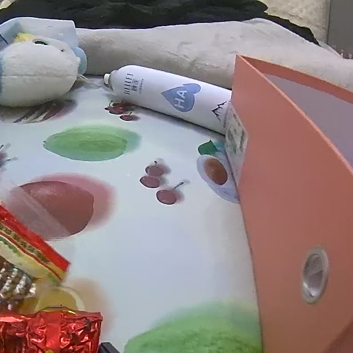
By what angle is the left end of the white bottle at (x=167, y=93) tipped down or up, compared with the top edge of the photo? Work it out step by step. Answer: Ends: left (x=104, y=77); right (x=228, y=115)
Result: up by 17°
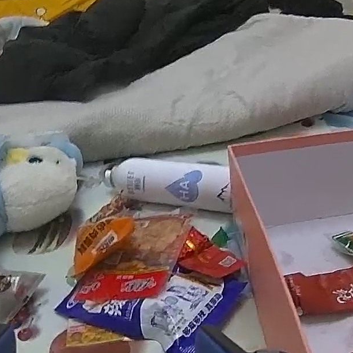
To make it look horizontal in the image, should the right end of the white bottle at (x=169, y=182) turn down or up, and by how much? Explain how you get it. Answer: Ends: right (x=234, y=191); left (x=104, y=175)
Result: turn it up by 7°
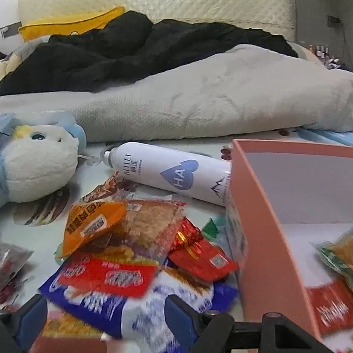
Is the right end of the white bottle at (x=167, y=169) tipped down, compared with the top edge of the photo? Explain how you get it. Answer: Ends: right (x=229, y=186); left (x=104, y=155)
Result: yes
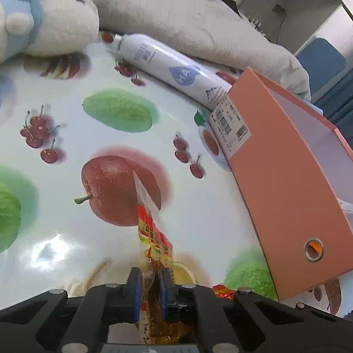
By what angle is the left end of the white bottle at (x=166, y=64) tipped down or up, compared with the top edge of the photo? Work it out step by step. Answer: Ends: left (x=108, y=34); right (x=221, y=99)
Result: up by 30°
